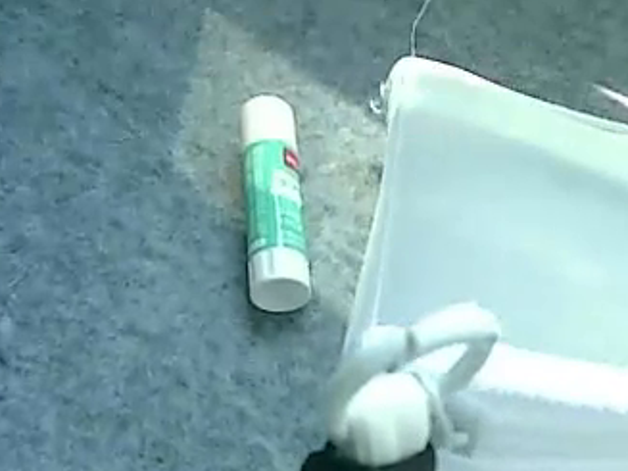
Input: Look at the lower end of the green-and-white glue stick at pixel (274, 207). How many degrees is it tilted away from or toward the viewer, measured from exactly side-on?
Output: 40° toward the viewer
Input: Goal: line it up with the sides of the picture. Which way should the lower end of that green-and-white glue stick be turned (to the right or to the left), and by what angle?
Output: turn it 3° to the left
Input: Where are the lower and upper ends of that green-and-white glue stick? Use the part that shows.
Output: (280, 313) and (267, 94)
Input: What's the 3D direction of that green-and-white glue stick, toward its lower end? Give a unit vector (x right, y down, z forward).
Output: (0.06, 0.79, -0.61)
